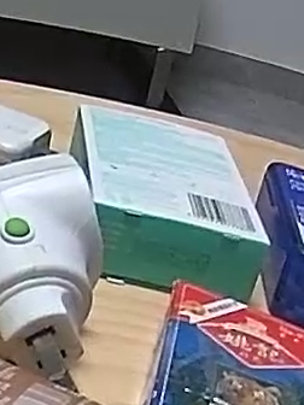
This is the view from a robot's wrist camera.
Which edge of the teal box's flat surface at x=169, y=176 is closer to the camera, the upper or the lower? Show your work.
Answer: Normal (right, down, forward): (0.27, -0.86, -0.43)
Result: lower
